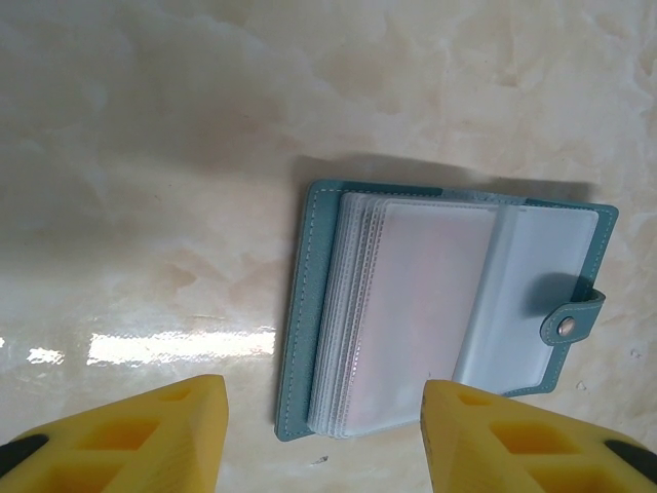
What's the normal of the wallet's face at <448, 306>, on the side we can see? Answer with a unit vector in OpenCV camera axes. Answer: x=0.44, y=0.28, z=-0.85
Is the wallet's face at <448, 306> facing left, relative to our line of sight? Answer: no
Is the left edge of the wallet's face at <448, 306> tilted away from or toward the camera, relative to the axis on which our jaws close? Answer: toward the camera
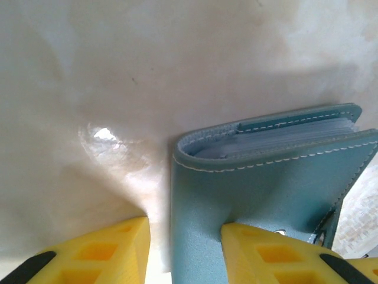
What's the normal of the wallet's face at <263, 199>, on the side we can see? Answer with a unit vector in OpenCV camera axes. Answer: x=0.25, y=0.61, z=-0.75
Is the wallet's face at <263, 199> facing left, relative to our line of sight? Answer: no
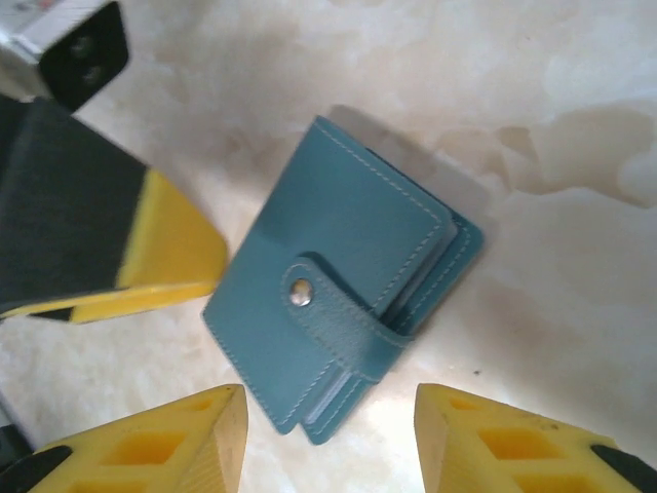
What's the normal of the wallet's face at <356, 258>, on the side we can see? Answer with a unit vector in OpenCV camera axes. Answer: x=-0.59, y=-0.07, z=-0.80
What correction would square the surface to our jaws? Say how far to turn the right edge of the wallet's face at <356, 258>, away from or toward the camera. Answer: turn it 36° away from the camera
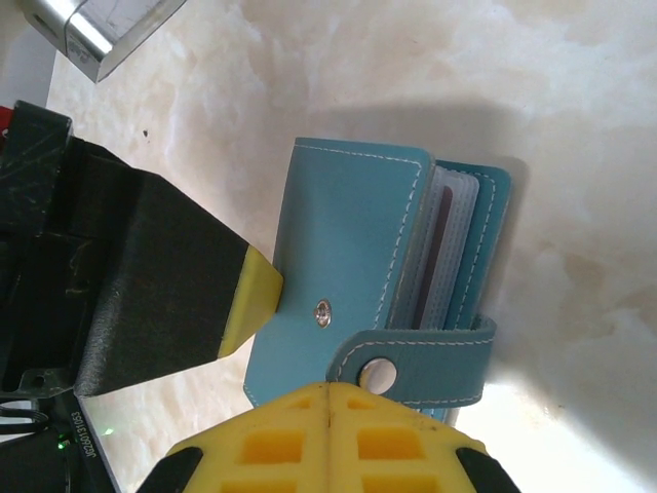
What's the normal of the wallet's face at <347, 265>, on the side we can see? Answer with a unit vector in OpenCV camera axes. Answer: x=-0.77, y=-0.09, z=-0.63
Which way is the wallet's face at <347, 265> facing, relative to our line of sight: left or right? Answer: left
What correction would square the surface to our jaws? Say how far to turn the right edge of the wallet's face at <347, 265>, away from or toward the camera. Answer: turn it 50° away from the camera
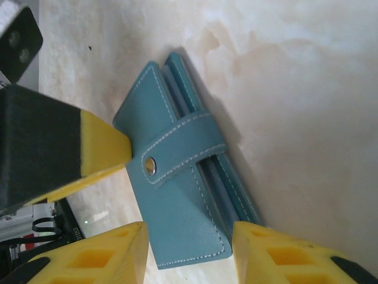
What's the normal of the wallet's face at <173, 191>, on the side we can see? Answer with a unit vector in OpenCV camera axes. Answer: x=-0.73, y=0.11, z=-0.67
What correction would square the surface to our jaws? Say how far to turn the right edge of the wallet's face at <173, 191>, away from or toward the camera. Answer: turn it 47° away from the camera
